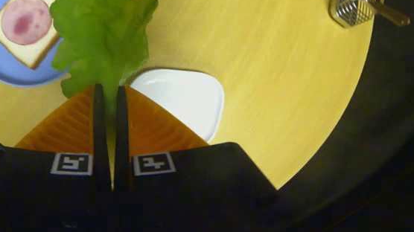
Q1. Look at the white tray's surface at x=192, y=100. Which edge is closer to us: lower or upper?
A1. The upper edge.

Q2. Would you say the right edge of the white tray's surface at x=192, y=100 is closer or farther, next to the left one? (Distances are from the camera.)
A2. Farther.

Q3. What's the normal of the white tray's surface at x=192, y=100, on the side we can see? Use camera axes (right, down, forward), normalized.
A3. x=0.26, y=0.24, z=-0.94

